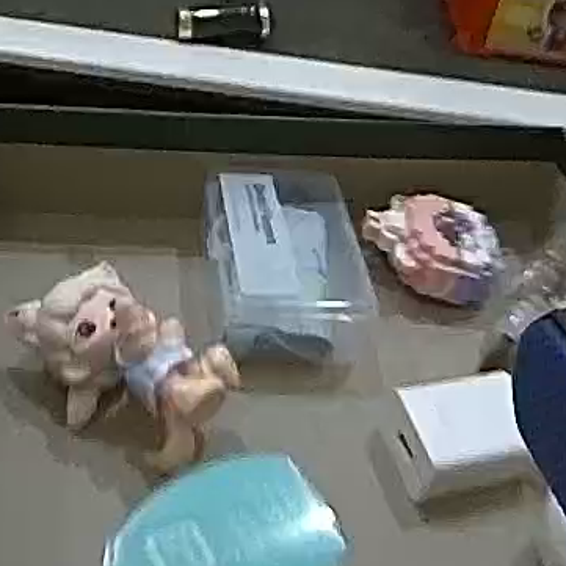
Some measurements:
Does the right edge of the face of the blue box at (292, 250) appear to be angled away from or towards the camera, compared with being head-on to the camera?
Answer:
Away
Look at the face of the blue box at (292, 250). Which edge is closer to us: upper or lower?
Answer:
Lower
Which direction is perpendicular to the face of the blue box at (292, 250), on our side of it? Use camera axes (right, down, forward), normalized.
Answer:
[0.24, -0.72, -0.65]
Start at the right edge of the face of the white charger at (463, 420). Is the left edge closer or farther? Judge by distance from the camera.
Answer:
Closer
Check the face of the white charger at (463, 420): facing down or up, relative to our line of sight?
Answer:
Up
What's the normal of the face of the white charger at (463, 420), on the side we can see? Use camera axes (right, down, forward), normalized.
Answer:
[0.21, -0.70, -0.68]
